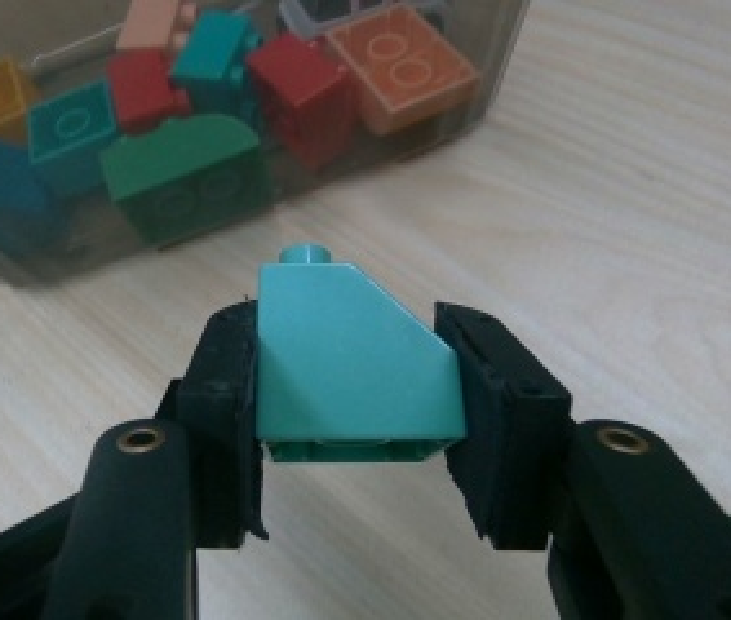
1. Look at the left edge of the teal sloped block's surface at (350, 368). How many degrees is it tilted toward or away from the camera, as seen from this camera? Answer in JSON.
{"direction": "toward", "degrees": 4}
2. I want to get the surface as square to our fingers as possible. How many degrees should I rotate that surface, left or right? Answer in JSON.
{"turn": "right", "degrees": 2}
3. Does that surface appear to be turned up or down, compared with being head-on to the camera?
Up.
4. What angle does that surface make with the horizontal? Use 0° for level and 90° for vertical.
7 deg.
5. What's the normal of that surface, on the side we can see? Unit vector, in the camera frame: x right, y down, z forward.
(0.09, -0.47, -0.88)
